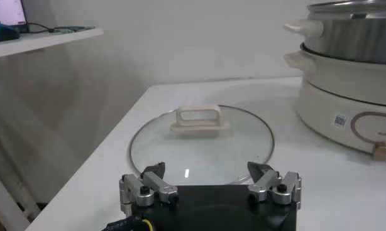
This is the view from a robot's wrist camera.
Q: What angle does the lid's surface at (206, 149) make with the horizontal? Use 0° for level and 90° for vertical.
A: 0°
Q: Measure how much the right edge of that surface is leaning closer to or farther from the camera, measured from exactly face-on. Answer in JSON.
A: {"direction": "closer", "degrees": 6}
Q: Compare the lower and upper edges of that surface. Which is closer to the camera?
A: Lower
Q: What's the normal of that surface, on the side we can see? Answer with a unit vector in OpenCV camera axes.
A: x=-0.10, y=-0.88, z=-0.46
